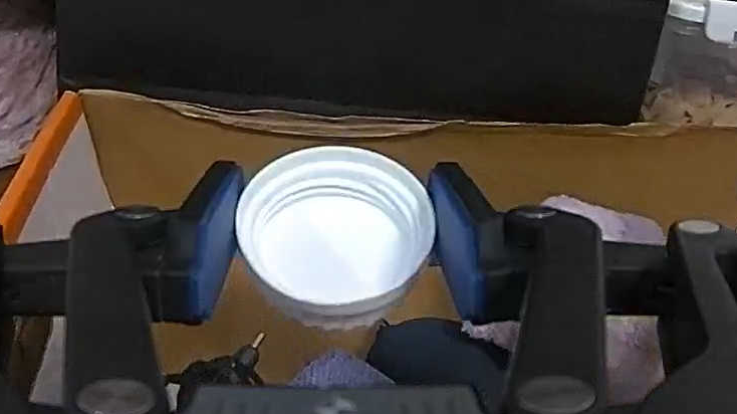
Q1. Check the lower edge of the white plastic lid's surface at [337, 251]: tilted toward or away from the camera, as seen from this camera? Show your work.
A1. Normal (right, down, forward): x=0.07, y=-0.54, z=-0.84
Result: Toward

